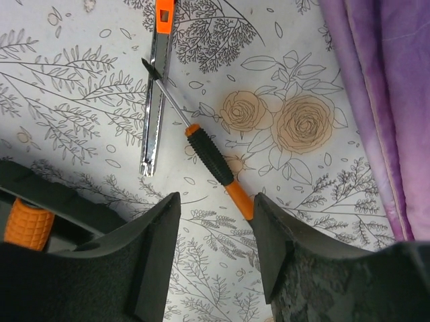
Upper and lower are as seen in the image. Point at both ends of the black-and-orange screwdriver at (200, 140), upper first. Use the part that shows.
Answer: (142, 58) and (253, 217)
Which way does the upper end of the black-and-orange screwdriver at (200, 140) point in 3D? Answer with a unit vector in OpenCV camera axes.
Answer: [-0.56, -0.80, -0.23]
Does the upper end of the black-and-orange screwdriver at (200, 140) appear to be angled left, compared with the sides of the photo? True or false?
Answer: true
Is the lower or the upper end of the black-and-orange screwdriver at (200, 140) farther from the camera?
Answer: lower
